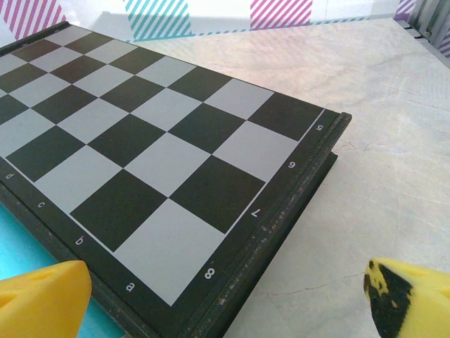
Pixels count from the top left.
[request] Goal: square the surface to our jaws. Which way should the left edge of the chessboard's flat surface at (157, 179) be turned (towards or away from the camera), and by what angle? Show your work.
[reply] Normal (right, down, forward): x=-0.06, y=-0.65, z=-0.76
Line between the fingertips: x=1.00, y=-0.01, z=0.00
Result: turn it towards the camera by 3°
